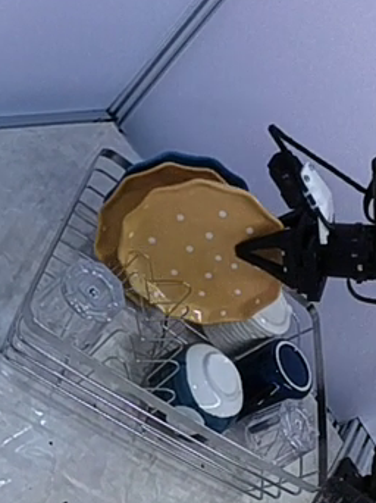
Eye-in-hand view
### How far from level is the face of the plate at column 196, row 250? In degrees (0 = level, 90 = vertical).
86°

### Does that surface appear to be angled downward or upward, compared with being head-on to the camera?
Downward

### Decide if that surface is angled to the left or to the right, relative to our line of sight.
To the left

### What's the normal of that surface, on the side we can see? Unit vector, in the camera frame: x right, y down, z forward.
(-0.19, 0.45, -0.87)

